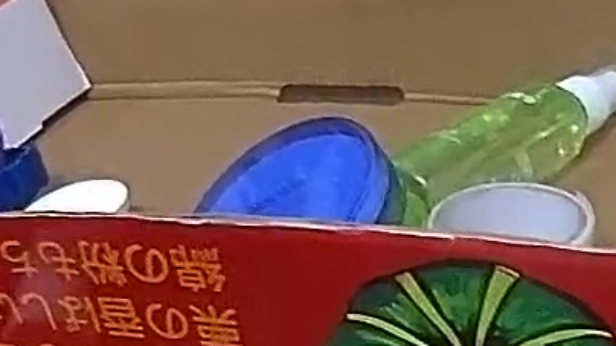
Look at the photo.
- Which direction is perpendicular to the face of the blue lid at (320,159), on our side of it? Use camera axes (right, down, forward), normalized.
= (-0.43, -0.74, -0.51)
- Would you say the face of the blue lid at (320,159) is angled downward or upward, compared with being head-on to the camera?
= Upward
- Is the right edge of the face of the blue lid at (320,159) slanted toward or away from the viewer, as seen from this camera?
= Toward the viewer
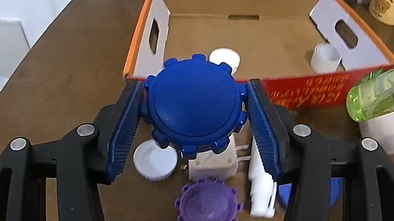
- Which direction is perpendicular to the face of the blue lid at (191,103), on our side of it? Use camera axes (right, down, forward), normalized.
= (0.02, -0.28, -0.96)
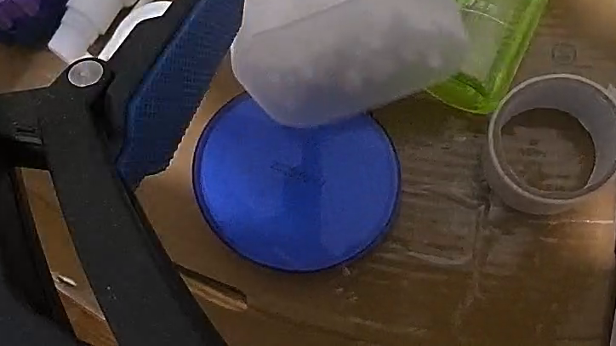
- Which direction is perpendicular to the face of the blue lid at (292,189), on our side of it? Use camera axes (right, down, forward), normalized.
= (-0.20, -0.13, -0.97)
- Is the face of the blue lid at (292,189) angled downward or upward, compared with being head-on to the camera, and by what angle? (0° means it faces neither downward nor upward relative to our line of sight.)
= 6° upward
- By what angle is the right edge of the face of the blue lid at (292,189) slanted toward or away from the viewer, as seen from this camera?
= 13° toward the viewer
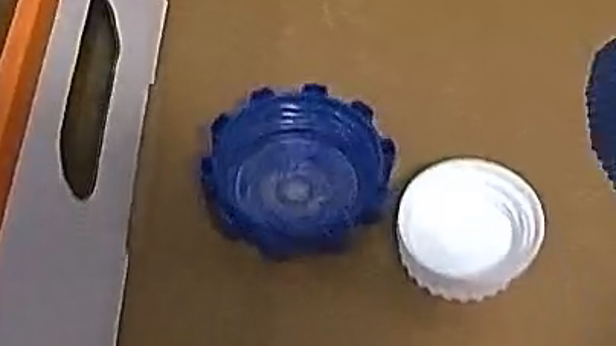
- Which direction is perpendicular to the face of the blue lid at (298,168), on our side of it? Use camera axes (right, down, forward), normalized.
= (0.07, -0.47, -0.88)
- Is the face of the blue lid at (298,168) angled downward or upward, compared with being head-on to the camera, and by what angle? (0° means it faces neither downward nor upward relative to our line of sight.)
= 28° upward
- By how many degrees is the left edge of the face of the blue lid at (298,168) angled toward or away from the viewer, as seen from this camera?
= 4° toward the viewer
